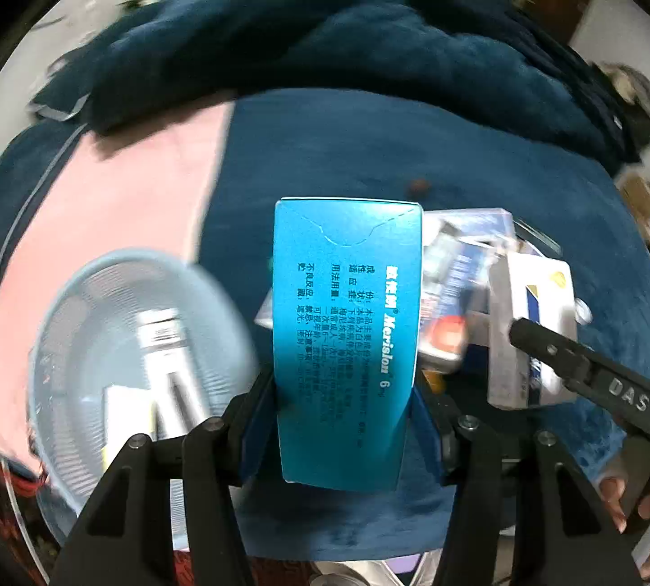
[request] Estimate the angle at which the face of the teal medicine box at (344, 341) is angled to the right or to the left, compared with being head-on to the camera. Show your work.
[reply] Normal (right, down, forward): (-0.18, 0.05, -0.98)
Result: Left by 6 degrees.
